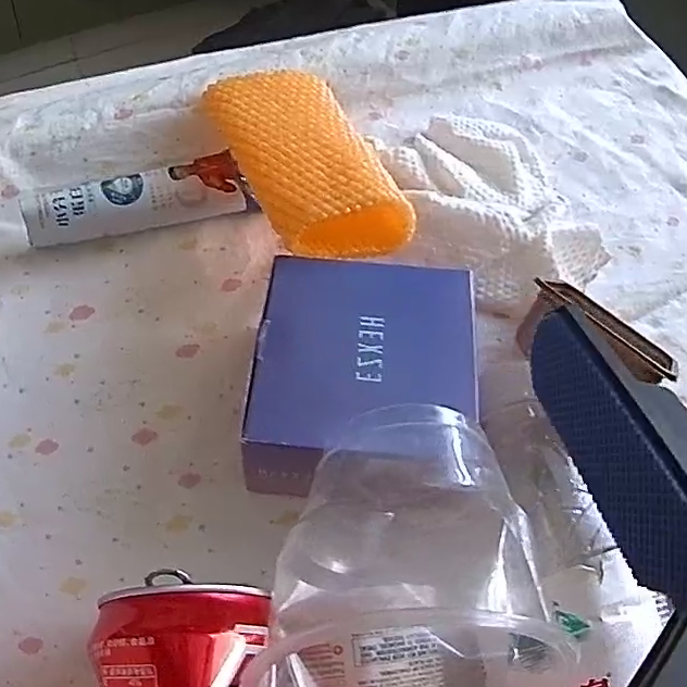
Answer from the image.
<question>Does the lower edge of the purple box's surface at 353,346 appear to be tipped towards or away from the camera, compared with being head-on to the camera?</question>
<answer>Towards.</answer>
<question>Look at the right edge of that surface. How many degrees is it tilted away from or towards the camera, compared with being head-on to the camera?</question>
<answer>7° away.</answer>
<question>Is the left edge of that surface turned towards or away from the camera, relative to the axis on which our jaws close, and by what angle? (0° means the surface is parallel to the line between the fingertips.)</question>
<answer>2° away.</answer>
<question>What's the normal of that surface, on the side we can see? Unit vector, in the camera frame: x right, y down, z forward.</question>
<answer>x=0.09, y=-0.50, z=-0.86</answer>
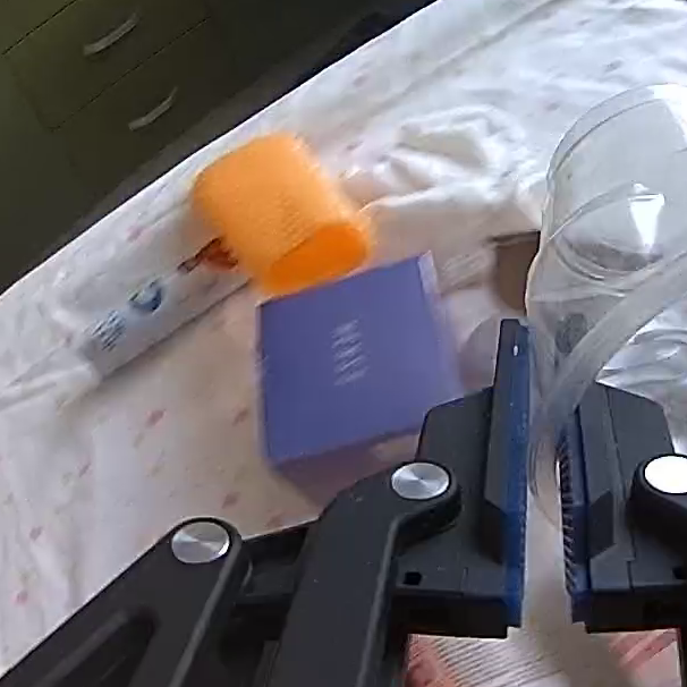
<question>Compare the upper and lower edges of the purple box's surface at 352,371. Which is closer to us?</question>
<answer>Lower.</answer>
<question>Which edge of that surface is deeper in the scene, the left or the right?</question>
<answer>Left.</answer>
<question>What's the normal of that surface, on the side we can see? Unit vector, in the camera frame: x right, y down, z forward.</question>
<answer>x=-0.34, y=-0.52, z=-0.79</answer>
